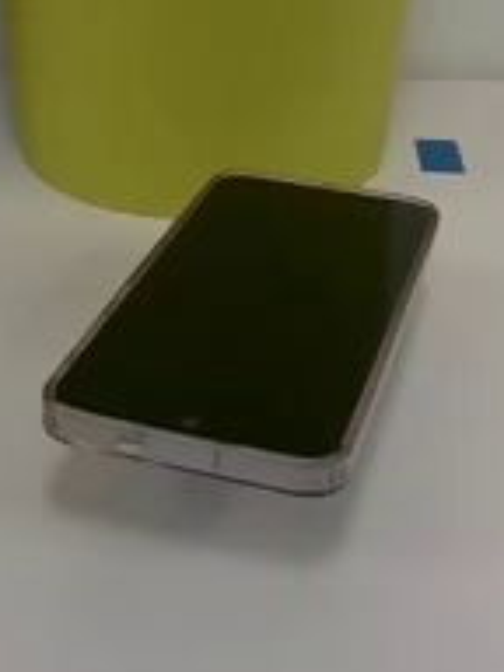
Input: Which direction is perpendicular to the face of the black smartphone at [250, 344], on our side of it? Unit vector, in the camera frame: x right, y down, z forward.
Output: [0.05, -0.86, -0.51]
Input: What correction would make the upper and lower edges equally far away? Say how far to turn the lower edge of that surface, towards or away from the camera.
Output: Turn it 59° away from the camera.
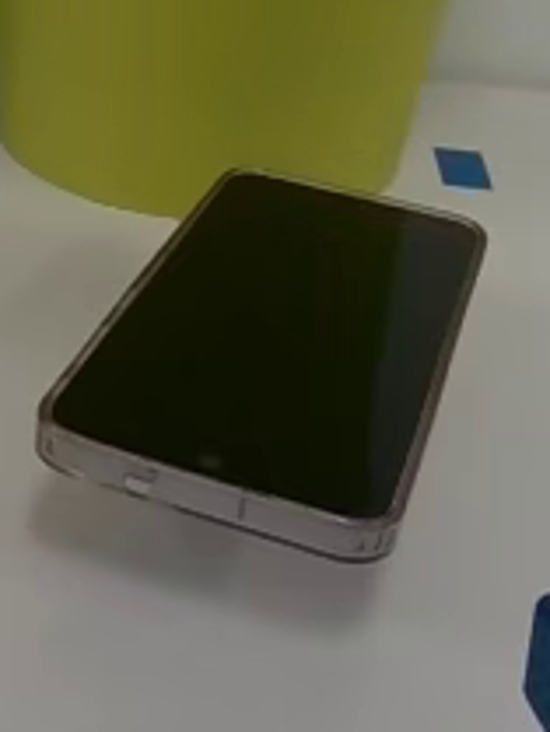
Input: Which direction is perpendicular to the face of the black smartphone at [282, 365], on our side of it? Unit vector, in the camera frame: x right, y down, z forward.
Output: [0.16, -0.84, -0.52]
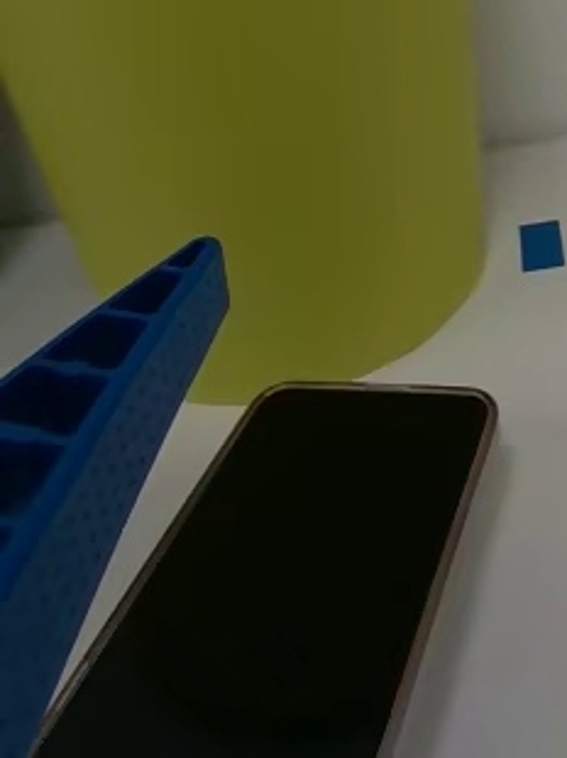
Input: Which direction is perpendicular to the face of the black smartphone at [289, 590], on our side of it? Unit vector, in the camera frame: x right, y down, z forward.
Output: [-0.23, -0.77, -0.60]
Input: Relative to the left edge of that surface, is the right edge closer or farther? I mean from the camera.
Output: Closer.
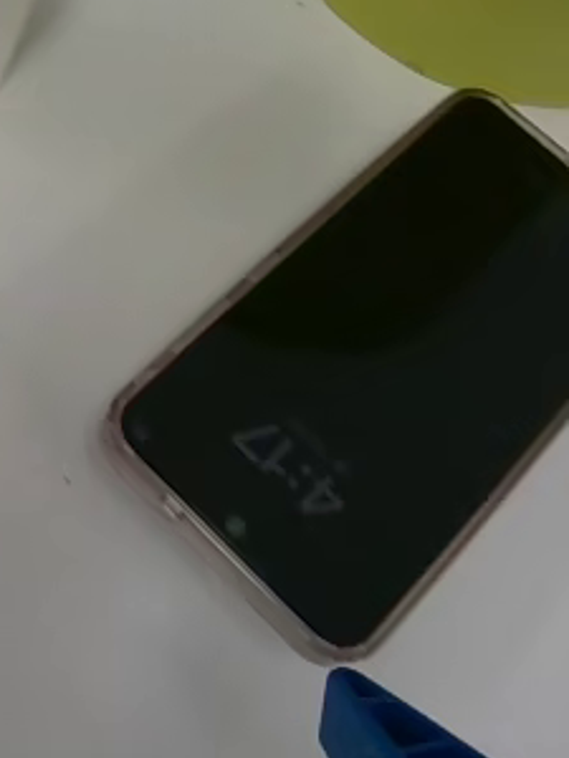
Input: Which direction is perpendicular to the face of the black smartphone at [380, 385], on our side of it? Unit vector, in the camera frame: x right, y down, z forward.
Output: [0.40, -0.39, -0.83]
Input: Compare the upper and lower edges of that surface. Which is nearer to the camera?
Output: Lower.
